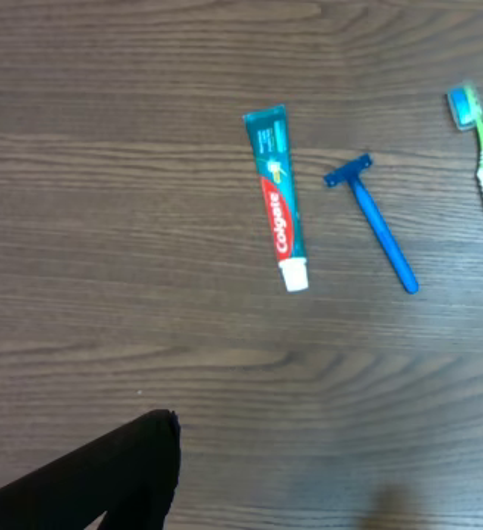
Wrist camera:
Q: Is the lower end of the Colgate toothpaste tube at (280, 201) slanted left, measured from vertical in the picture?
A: Nope.
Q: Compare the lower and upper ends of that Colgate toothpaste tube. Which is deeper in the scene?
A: The upper end.
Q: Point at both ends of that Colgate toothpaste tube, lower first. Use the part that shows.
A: (297, 291) and (263, 106)
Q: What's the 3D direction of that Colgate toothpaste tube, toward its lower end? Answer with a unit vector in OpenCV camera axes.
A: x=0.15, y=0.96, z=-0.22
